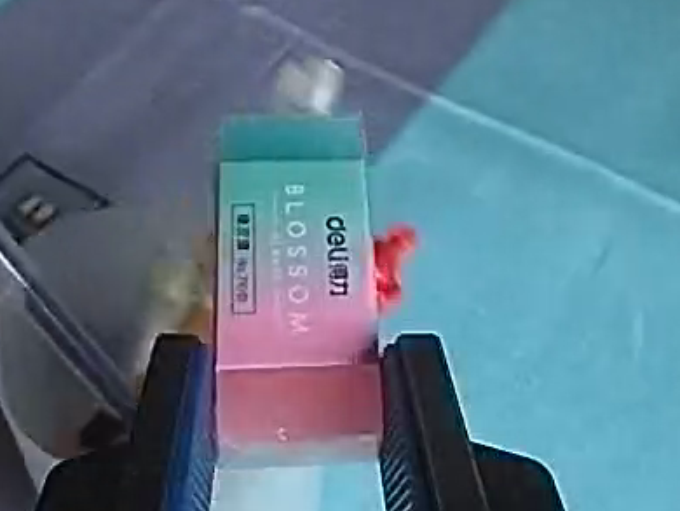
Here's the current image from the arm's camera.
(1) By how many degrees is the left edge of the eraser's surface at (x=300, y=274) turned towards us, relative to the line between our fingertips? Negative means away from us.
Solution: -3
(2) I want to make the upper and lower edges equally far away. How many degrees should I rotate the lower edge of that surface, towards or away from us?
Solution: turn it 29° away from us
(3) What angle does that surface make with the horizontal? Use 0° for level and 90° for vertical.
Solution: 9°
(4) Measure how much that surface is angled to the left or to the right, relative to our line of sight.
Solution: 3° left
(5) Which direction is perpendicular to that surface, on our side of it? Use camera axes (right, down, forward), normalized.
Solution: (-0.01, -0.50, -0.87)
